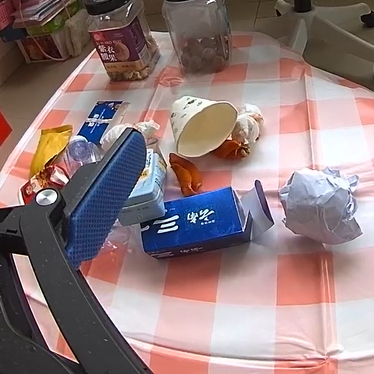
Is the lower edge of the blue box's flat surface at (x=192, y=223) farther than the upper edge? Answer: no
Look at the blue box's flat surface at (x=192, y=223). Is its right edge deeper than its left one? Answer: no
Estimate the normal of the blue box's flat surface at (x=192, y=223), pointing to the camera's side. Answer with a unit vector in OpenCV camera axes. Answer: [-0.33, -0.52, -0.79]
